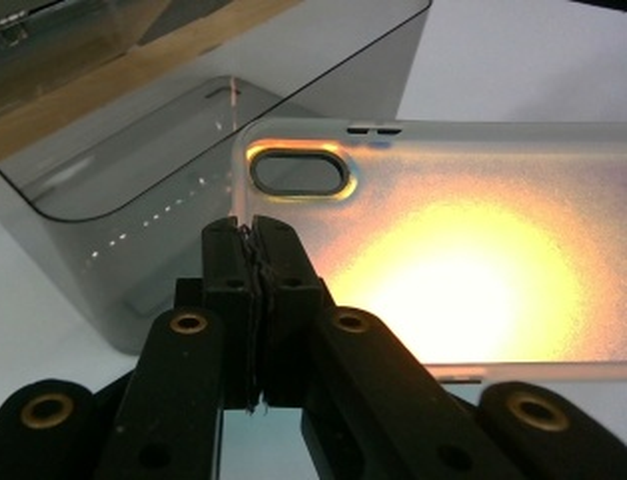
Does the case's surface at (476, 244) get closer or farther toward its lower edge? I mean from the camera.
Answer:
closer
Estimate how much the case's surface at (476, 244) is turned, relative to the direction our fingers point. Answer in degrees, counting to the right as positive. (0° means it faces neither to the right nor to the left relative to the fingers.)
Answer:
-1
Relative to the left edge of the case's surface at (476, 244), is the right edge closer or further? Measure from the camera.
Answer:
further
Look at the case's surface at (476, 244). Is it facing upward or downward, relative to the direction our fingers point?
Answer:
upward
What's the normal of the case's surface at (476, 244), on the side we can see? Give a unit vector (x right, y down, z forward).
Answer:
(0.22, -0.36, -0.91)
